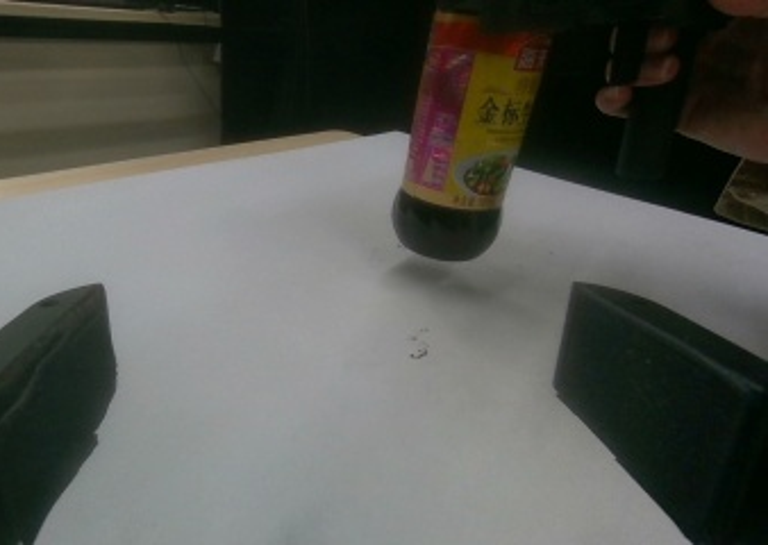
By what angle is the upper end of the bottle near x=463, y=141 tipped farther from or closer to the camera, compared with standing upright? 3 deg farther
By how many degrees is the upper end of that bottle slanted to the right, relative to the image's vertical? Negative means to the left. 14
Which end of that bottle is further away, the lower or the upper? Lower
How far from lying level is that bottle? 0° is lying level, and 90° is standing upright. 87 deg
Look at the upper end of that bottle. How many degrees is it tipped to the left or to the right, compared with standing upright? 2 deg left
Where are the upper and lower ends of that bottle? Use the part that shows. x=498, y=6 and x=434, y=258
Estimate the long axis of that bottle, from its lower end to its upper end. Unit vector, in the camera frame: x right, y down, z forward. [0.18, -0.89, -0.43]
